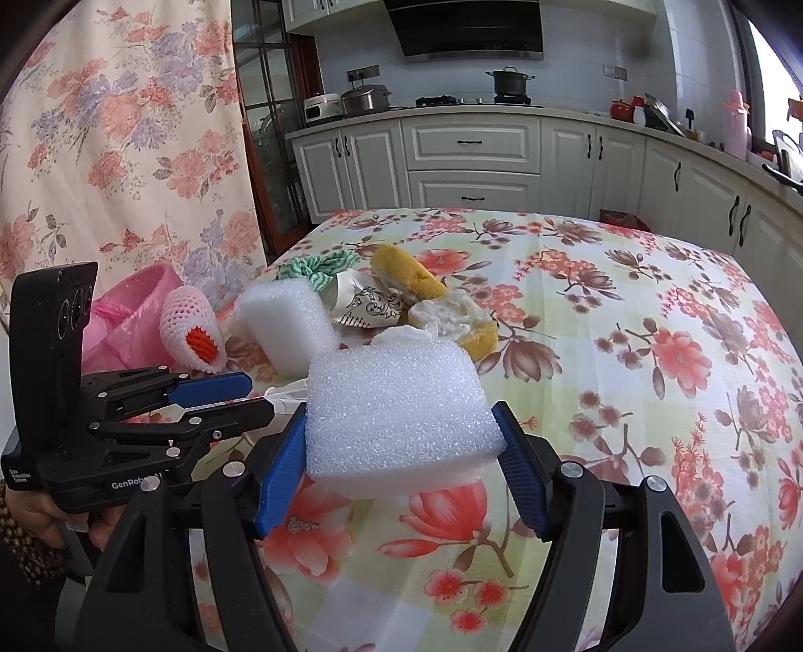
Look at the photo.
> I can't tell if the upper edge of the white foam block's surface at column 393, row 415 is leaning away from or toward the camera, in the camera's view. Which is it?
Away from the camera.
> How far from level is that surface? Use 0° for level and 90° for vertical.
7°.
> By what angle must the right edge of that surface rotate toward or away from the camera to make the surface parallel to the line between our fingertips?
Turn it 6° away from the camera.
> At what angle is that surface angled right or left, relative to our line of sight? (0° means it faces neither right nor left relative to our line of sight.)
8° left.
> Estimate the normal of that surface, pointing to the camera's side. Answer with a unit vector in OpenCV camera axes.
[-0.10, -0.67, -0.73]
